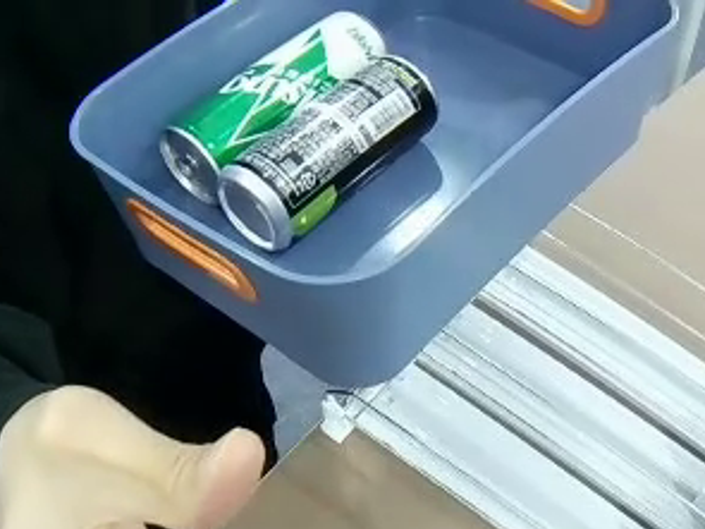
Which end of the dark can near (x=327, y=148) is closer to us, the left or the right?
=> the left end
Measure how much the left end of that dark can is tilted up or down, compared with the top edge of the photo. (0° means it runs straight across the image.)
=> down by 40°
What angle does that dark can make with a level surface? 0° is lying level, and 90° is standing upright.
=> 2°
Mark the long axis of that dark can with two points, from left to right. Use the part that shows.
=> (x=236, y=228) and (x=422, y=73)
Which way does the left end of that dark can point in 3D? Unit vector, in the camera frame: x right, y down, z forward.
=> [-0.67, 0.65, -0.37]
